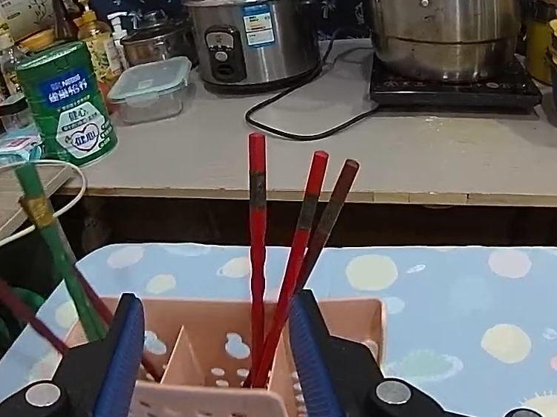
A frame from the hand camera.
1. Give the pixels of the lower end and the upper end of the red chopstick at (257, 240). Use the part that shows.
(257, 348) and (256, 132)
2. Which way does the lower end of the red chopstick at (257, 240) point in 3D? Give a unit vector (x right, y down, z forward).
x=0.00, y=0.98, z=0.22
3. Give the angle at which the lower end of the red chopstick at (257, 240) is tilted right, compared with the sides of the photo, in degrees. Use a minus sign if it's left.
0
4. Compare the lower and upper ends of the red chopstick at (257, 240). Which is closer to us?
The upper end
